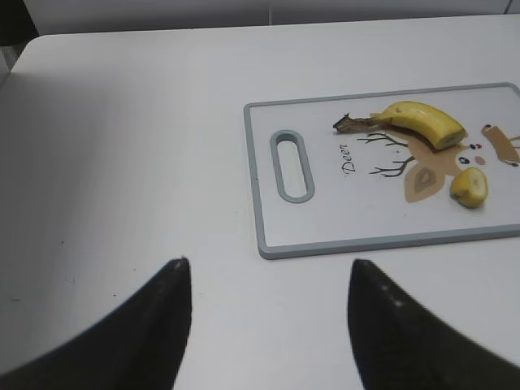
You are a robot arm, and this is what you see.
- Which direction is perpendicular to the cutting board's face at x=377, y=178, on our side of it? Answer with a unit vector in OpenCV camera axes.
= x=-0.02, y=-0.62, z=-0.79
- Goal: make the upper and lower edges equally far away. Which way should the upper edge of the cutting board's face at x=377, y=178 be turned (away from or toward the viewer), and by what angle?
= Turn it 41 deg toward the viewer.
